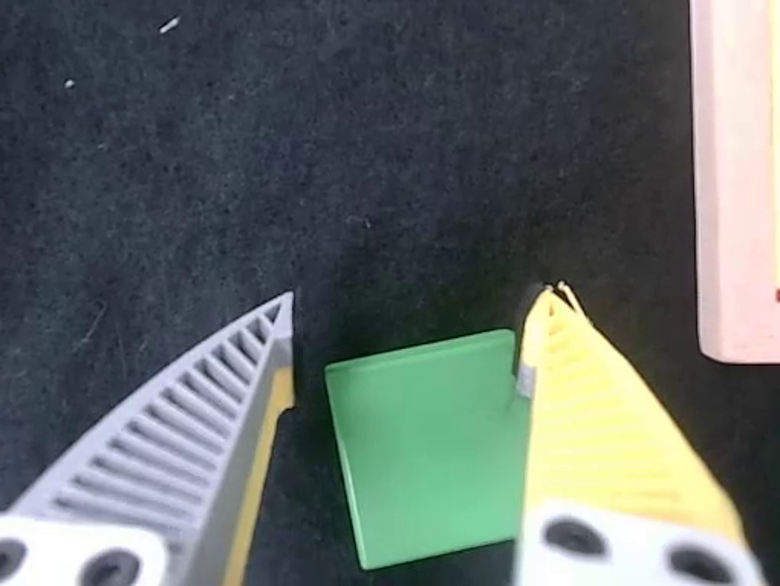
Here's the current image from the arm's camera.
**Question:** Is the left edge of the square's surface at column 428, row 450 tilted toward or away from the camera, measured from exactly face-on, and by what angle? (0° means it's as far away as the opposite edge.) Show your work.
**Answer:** Normal (right, down, forward): [-0.01, 0.09, -1.00]
Result: toward by 2 degrees

